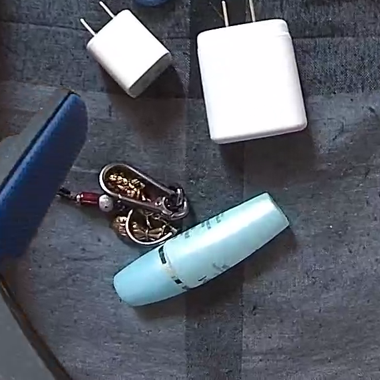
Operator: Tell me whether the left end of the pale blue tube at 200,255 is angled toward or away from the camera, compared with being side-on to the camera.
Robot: away
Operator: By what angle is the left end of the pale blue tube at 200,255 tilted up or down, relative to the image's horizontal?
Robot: 28 deg down
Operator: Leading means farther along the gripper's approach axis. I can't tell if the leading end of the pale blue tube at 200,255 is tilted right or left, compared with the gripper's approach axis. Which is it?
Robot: right
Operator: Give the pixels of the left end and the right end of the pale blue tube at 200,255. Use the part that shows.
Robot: 118,295 and 279,208
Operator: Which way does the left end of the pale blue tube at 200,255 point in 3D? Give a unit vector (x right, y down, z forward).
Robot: [-0.84, 0.52, 0.15]
